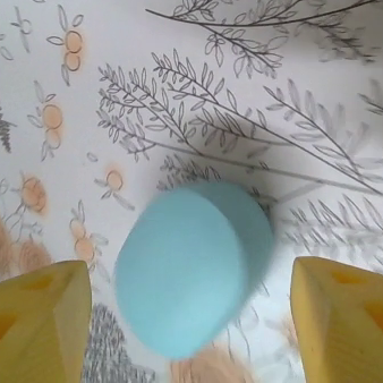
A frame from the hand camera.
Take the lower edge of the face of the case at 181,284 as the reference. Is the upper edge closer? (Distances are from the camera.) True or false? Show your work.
Normal (right, down, forward): [-0.53, 0.28, -0.80]
Result: true

